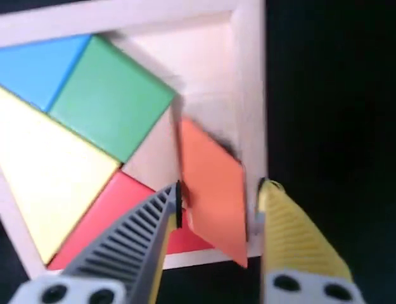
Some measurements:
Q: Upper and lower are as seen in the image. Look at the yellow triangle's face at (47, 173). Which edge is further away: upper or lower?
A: The lower edge.
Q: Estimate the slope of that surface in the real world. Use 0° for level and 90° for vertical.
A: 4 degrees.
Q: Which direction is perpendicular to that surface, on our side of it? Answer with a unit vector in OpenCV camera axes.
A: [0.02, 0.38, -0.93]
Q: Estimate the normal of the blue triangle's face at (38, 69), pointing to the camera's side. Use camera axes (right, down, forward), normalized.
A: [-0.01, 0.37, -0.93]
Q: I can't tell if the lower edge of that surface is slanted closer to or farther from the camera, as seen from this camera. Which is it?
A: Farther from the camera.
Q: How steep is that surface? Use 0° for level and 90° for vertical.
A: 6 degrees.
